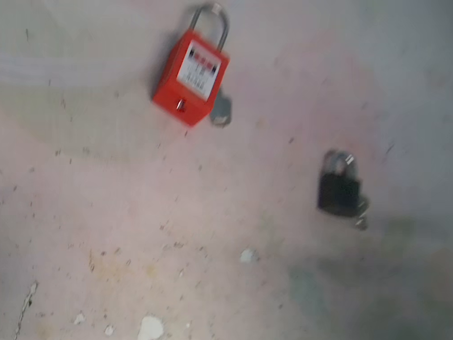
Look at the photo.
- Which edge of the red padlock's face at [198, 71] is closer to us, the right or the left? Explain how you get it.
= Normal (right, down, forward): x=0.67, y=-0.33, z=-0.66
Result: left
